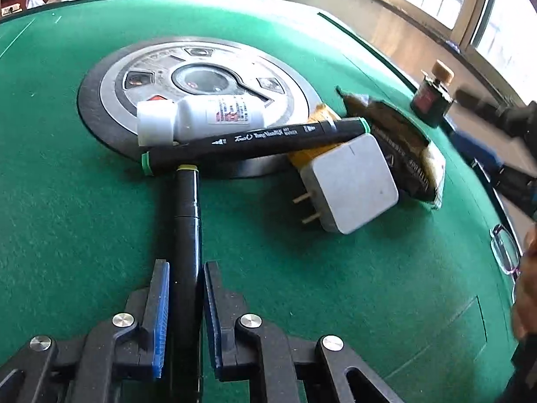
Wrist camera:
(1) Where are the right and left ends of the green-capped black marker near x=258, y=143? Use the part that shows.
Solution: x=369, y=130 and x=146, y=162
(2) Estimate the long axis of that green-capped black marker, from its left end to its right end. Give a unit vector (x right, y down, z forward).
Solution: x=0.97, y=-0.16, z=0.20
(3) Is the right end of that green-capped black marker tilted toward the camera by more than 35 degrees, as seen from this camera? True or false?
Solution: False.
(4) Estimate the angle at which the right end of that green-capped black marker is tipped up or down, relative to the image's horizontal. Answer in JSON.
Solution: {"direction": "up", "degrees": 8}
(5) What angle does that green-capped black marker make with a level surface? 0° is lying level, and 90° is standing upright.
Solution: 13 degrees.
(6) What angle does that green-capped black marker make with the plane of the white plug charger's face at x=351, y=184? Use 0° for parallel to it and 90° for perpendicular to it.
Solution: 0 degrees.
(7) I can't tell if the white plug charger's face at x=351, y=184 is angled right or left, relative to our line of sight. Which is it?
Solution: Right.
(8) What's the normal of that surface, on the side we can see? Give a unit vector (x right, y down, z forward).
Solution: x=0.20, y=-0.04, z=-0.98
